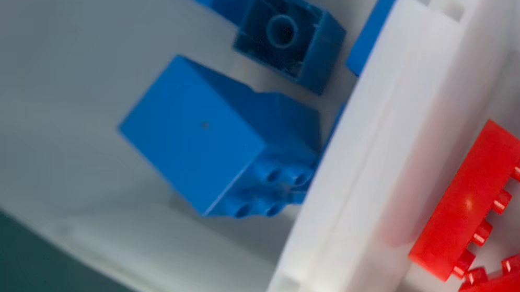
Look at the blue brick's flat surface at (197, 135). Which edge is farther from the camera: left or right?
Left

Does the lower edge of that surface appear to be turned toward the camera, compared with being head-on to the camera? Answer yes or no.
Yes

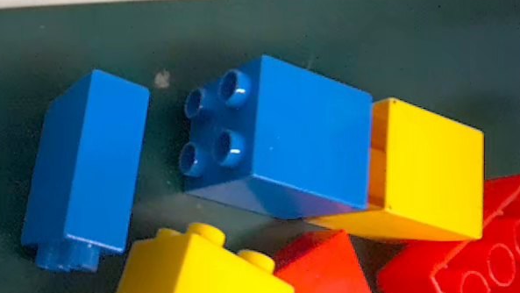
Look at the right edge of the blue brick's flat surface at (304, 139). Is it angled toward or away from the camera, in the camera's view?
Away

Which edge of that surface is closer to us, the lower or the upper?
Lower

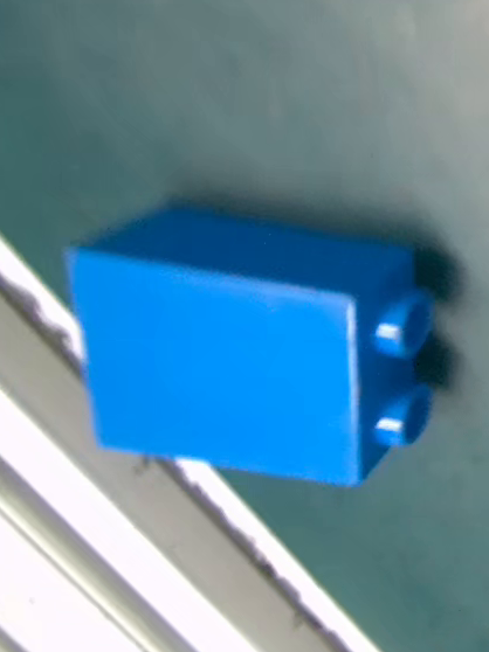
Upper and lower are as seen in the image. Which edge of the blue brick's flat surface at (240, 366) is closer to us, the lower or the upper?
Upper

